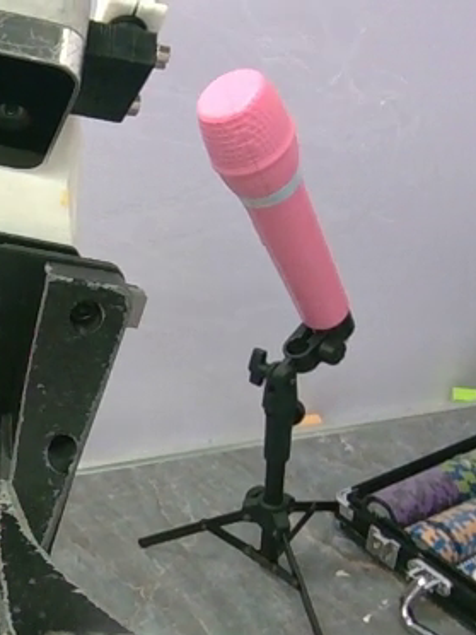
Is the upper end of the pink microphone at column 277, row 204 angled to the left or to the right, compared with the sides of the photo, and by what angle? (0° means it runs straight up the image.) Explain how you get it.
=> Ends: upper column 218, row 78; lower column 334, row 328
Result: to the left by 25 deg
